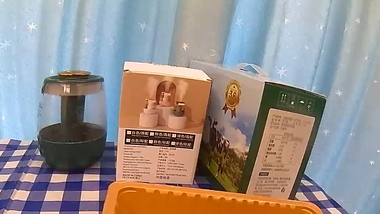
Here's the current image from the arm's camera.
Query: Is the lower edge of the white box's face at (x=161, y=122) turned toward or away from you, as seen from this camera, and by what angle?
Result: 16 deg away
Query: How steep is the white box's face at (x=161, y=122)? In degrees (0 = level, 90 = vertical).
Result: 88 deg
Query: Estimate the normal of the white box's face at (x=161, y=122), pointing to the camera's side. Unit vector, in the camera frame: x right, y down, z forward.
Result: [0.19, 0.22, -0.96]
